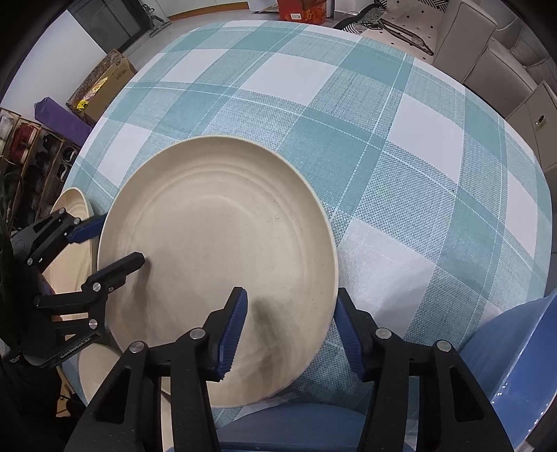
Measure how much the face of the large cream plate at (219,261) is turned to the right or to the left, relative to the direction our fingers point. 7° to the left.
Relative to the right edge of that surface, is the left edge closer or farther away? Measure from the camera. Farther away.
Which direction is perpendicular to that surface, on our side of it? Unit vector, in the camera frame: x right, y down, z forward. [-0.16, -0.20, -0.97]
